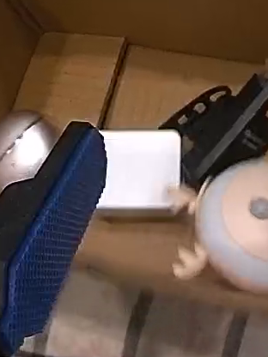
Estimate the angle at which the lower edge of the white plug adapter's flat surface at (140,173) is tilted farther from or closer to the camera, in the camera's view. Closer by 16 degrees
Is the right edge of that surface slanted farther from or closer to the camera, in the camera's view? Closer
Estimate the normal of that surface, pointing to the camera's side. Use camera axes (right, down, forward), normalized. (-0.26, -0.26, -0.93)
